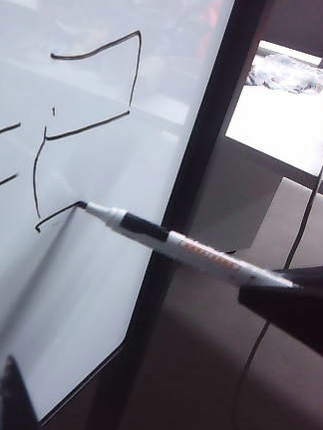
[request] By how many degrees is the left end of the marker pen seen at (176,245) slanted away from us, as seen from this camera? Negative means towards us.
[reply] 5
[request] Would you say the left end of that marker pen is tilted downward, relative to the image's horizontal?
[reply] No.
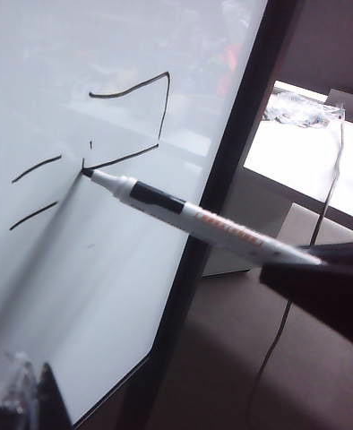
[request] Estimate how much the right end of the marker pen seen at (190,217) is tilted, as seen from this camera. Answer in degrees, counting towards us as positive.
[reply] 1
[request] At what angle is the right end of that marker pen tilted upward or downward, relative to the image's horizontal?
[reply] 24° downward.
